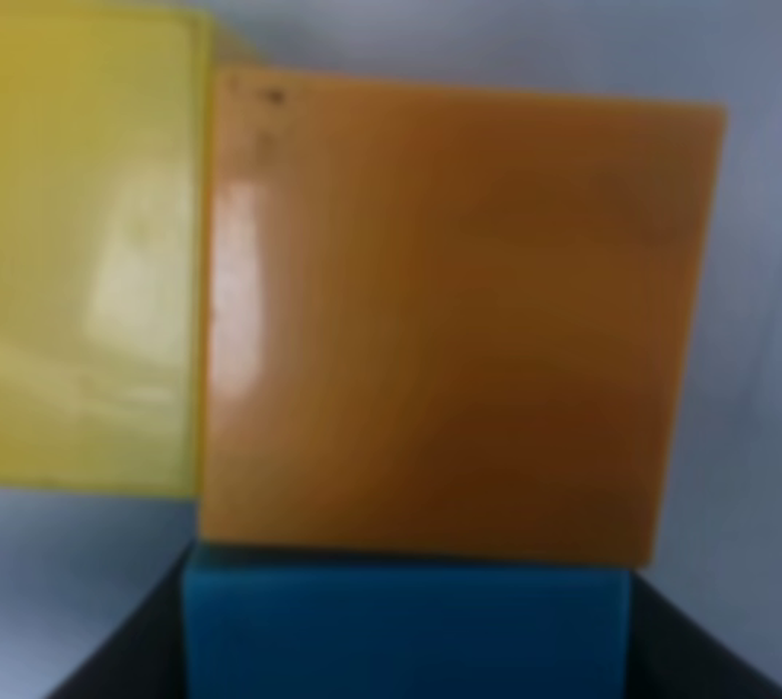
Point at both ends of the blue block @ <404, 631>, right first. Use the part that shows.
<633, 630> and <182, 633>
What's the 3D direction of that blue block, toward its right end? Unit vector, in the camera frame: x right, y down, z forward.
x=1.00, y=-0.01, z=0.04
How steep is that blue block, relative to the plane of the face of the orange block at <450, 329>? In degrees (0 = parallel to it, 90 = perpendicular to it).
0 degrees.
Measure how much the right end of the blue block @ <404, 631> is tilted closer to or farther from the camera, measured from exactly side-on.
3 degrees farther.
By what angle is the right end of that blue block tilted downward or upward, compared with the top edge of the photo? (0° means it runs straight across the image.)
0 degrees.
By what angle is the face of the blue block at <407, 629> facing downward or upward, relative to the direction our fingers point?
8 degrees up.
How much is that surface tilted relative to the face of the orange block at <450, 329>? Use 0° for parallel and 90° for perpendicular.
1 degree.
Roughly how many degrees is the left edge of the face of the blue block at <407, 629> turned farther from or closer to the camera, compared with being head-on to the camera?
4 degrees closer.
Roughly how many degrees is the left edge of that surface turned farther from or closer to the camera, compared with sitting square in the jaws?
1 degree farther.
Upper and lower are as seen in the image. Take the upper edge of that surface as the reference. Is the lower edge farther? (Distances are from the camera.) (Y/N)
Y
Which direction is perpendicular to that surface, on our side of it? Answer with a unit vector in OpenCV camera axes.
x=0.04, y=0.25, z=-0.97
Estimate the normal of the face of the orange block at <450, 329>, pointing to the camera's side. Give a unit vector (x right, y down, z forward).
x=0.04, y=0.26, z=-0.97
